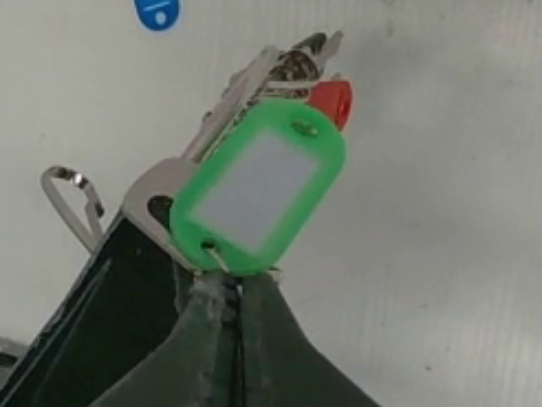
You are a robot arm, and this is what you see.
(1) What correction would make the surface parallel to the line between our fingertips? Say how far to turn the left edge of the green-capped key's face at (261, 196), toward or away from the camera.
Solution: Turn it away from the camera by 18 deg
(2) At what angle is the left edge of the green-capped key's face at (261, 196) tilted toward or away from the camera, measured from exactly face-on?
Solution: Toward by 19 deg
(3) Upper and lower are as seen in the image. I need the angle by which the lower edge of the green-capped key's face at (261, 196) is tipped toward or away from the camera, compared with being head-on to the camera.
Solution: Toward by 8 deg
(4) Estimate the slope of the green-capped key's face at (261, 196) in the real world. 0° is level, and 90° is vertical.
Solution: 45 deg
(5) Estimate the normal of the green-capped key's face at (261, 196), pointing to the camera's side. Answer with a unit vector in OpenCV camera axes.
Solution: x=0.34, y=-0.12, z=-0.93
